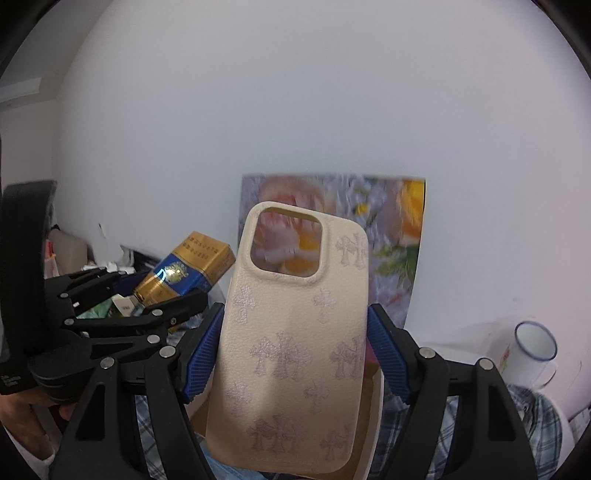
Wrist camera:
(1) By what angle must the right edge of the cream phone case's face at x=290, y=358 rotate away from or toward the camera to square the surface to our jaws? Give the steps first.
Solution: Normal (right, down, forward): x=0.17, y=-0.50, z=-0.85
Line between the fingertips: x=1.00, y=0.00, z=0.00
Result: Turn it toward the camera by 9 degrees.
